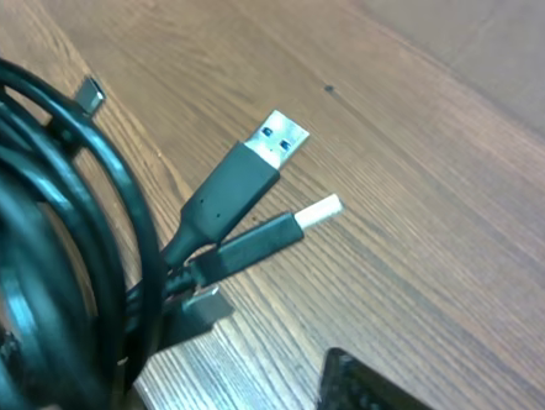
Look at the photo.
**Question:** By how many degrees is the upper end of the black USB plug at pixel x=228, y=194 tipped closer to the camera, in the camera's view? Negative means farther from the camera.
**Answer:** -3

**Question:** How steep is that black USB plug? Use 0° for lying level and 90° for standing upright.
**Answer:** 31°

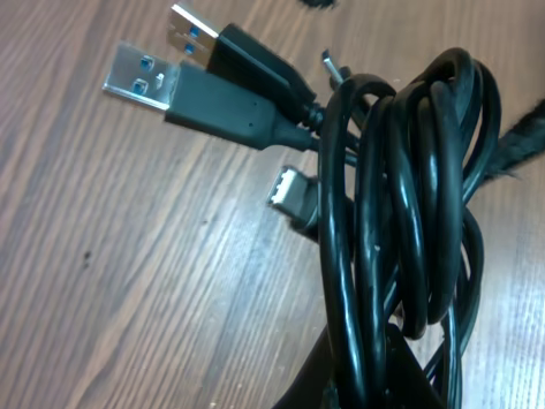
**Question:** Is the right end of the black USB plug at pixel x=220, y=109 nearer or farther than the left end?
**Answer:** farther

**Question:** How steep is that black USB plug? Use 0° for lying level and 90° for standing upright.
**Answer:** 33°

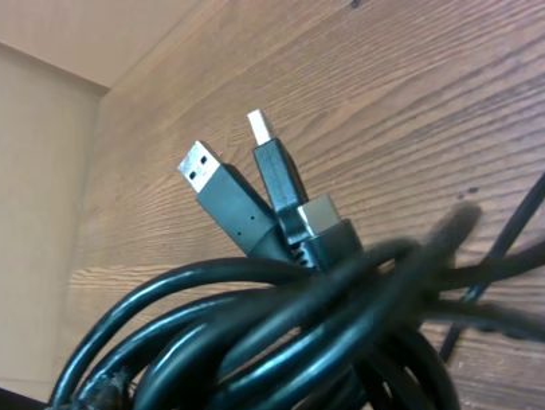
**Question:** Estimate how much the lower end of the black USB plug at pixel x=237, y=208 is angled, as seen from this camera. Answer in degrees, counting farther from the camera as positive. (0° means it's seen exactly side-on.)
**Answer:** -17

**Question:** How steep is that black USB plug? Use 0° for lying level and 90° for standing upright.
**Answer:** 30°

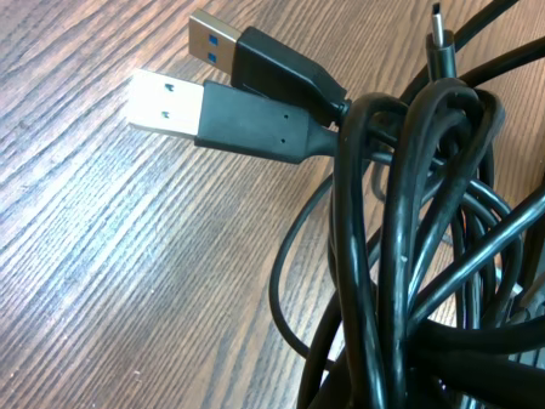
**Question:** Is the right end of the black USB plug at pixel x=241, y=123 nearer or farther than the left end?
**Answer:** farther

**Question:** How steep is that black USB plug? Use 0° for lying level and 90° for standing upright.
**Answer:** 1°

